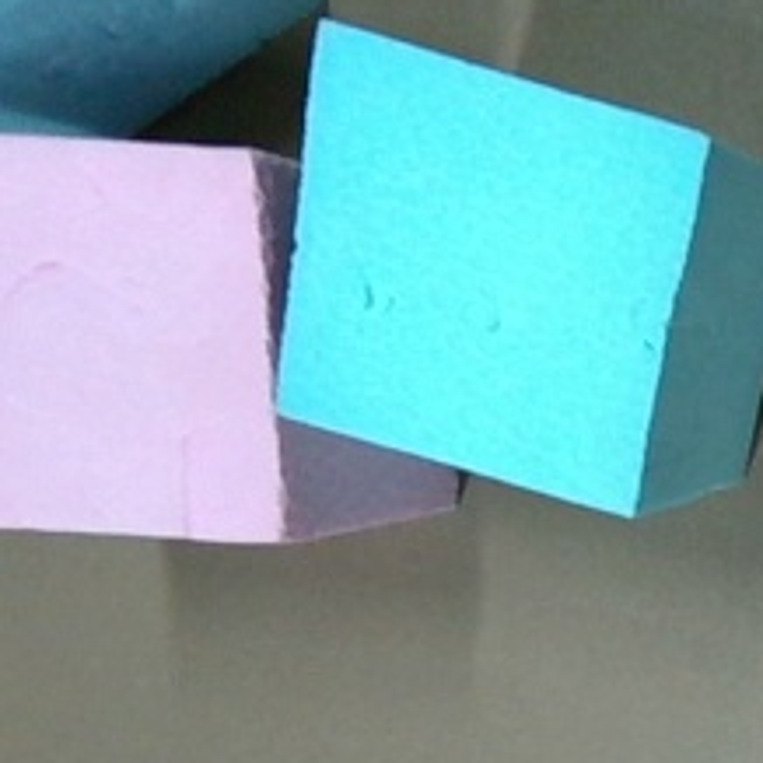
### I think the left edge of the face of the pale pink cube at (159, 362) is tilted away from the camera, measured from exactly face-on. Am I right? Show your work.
Normal (right, down, forward): [-0.48, 0.04, -0.87]
Result: Yes.

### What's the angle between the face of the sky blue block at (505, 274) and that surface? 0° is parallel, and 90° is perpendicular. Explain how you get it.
Normal (right, down, forward): [-0.48, 0.04, -0.87]
Other normal: [-0.48, 0.04, -0.87]
Result: 0°.

